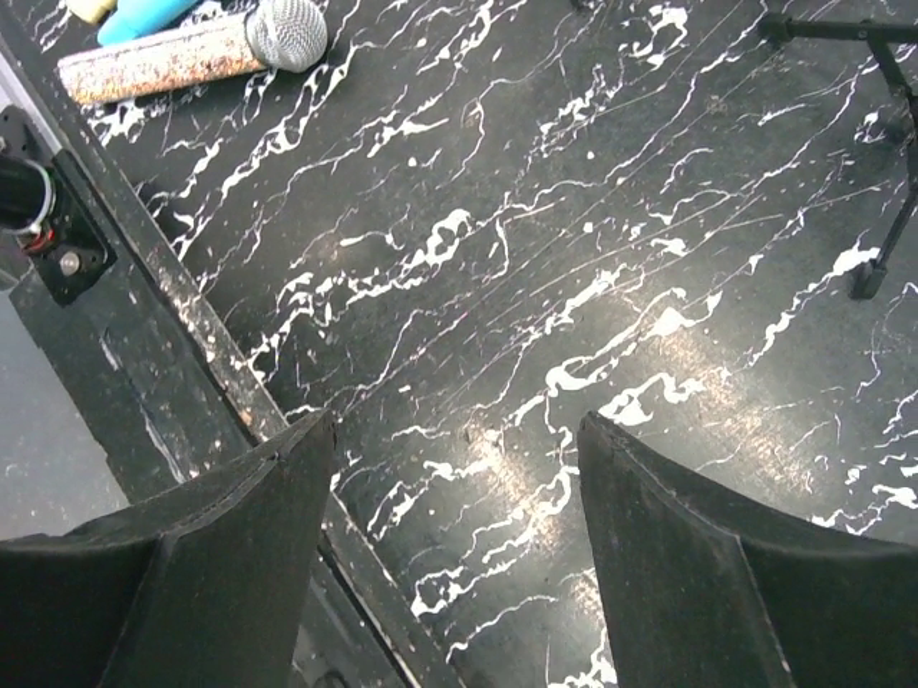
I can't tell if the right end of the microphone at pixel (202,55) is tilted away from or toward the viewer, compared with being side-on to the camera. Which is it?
Toward.
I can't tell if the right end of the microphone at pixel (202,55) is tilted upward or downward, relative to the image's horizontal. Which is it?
Up.
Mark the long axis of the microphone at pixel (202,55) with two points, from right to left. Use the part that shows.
(327,31) and (62,82)
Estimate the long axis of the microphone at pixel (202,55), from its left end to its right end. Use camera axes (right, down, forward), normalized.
x=0.95, y=0.01, z=-0.31
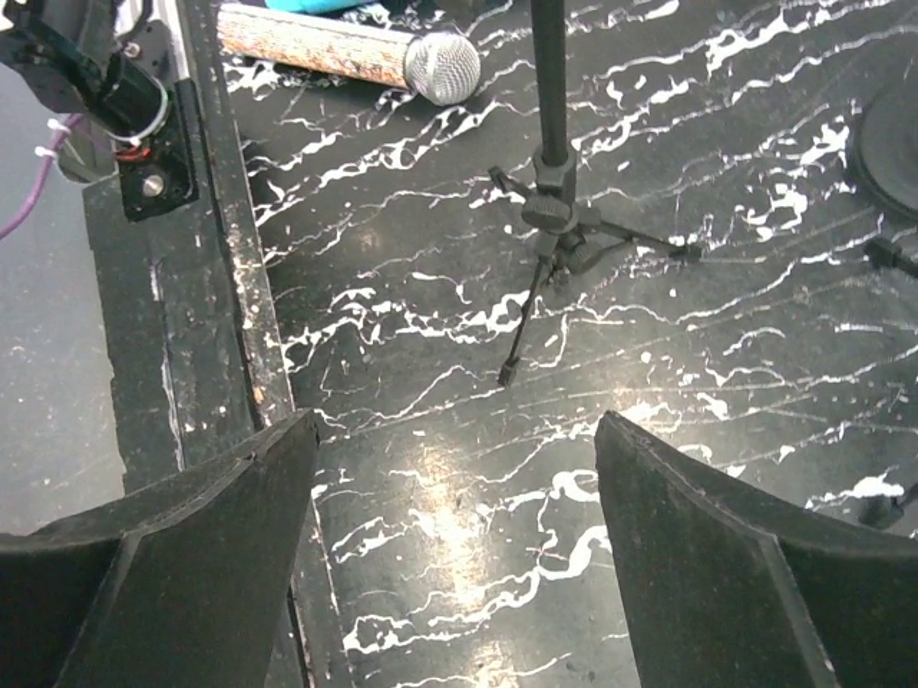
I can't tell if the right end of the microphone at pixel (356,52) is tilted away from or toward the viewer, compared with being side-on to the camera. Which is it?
Toward.
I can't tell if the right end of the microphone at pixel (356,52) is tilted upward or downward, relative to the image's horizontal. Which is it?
Down.
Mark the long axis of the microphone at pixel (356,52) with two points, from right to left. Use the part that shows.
(480,75) and (218,26)
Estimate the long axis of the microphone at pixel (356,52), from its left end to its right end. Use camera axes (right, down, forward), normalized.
x=0.89, y=0.33, z=-0.32
